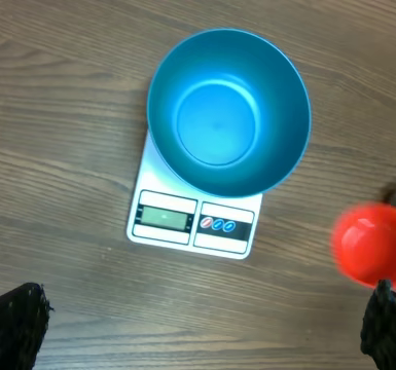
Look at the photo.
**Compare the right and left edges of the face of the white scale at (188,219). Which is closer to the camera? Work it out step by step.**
Normal (right, down, forward): x=0.17, y=0.08, z=-0.98
Result: Left

